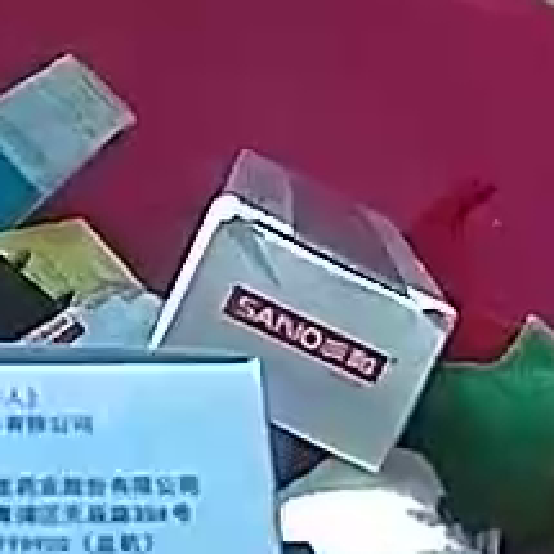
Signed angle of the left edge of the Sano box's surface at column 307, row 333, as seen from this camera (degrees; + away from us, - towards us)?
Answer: 0
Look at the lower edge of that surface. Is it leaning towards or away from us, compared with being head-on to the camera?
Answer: Away.
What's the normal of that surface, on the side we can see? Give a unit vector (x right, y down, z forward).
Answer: x=-0.02, y=0.23, z=-0.97
